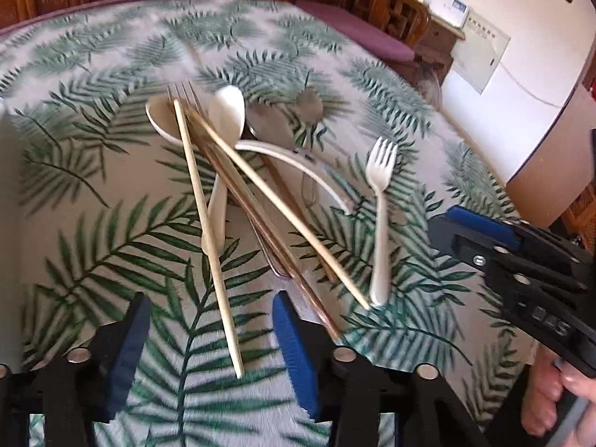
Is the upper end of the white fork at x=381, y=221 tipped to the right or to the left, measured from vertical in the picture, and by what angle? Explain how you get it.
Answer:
Ends: upper x=376, y=137; lower x=378, y=306
Result: 1 degree left
